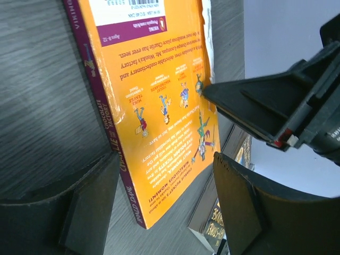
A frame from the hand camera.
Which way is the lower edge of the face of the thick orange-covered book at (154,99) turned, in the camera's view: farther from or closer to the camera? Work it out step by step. Normal (right, down, forward): [0.78, 0.19, -0.59]
Result: Farther
